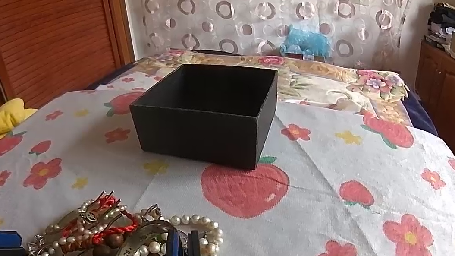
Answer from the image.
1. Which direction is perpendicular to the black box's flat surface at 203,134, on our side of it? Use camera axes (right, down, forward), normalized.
(-0.29, 0.51, -0.81)
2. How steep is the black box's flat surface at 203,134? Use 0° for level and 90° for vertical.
89 deg
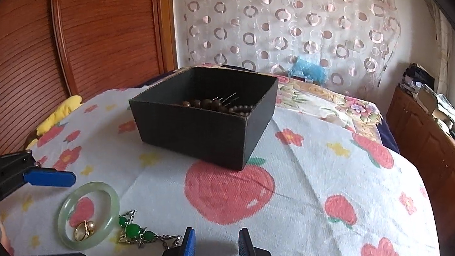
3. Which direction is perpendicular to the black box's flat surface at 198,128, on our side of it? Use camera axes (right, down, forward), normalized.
(-0.41, 0.49, -0.77)
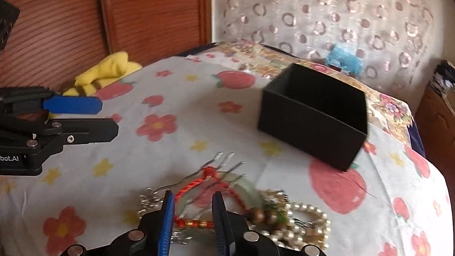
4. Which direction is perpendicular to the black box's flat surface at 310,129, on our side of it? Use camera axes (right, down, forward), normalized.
(-0.54, 0.51, -0.67)
